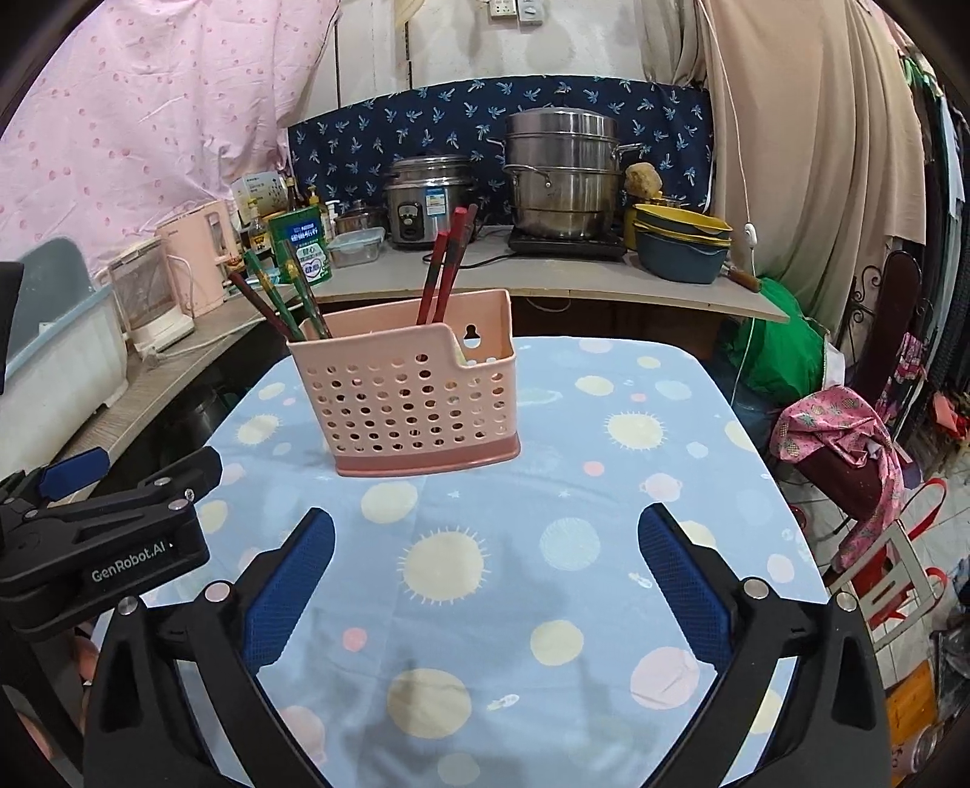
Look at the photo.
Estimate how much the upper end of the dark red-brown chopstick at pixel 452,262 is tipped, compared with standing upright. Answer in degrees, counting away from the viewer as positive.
-20
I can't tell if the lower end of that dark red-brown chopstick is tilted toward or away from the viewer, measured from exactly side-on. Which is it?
Away
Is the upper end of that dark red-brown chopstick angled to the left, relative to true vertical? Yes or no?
No
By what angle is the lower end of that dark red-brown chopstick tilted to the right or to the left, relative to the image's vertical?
15° left
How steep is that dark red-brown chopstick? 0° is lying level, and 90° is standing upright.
64°
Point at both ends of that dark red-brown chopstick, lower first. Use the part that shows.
436,322 and 469,202
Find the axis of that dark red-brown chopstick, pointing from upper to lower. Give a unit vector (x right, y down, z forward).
[-0.27, 0.60, 0.75]
